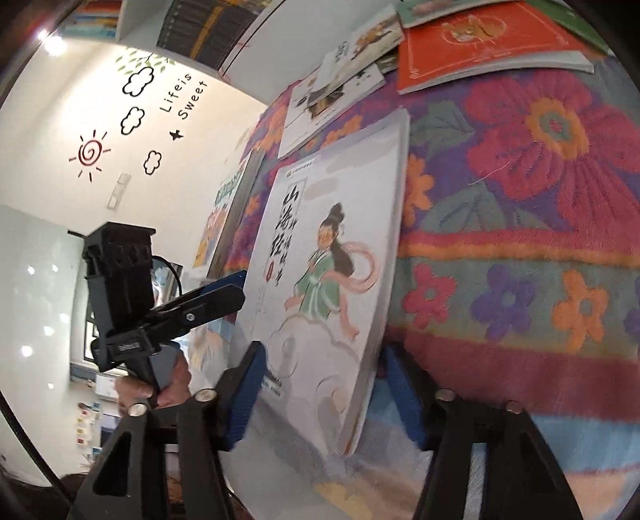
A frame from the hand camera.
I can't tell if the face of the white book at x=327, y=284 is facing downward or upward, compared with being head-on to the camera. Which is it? up
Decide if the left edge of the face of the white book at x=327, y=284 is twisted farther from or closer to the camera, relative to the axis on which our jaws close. farther
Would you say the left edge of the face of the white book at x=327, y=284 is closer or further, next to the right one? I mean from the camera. further
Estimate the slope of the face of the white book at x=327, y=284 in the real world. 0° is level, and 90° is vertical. 0°
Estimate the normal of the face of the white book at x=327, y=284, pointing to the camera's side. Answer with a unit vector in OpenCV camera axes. (-0.73, -0.31, -0.61)
